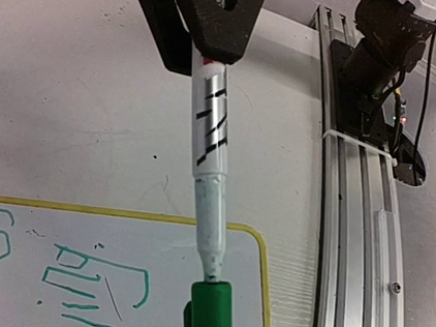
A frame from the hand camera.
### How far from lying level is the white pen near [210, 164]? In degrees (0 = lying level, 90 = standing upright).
29 deg

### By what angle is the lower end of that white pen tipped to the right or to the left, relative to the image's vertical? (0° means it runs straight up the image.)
Right by 1 deg

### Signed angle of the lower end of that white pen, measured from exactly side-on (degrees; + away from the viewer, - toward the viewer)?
-7

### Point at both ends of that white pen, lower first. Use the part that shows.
[212, 282] and [209, 47]

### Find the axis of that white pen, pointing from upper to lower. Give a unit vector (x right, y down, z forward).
[0.01, 0.99, -0.11]

